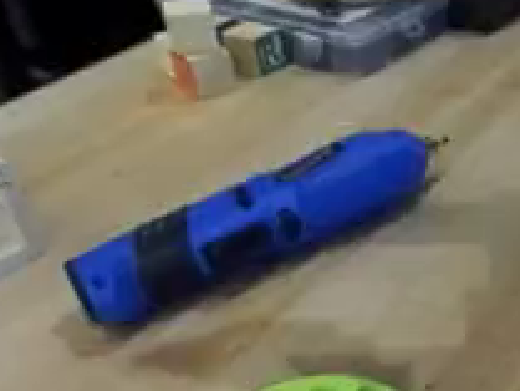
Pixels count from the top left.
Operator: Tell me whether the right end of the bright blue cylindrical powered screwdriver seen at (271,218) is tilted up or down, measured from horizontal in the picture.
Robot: up
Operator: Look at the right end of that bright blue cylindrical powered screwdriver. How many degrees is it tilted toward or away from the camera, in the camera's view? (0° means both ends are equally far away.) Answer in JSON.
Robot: {"direction": "away", "degrees": 23}
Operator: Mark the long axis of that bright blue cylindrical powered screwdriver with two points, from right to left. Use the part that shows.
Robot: (441,143) and (79,302)
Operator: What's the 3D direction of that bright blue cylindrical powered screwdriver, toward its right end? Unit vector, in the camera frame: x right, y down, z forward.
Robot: [0.84, -0.40, 0.38]
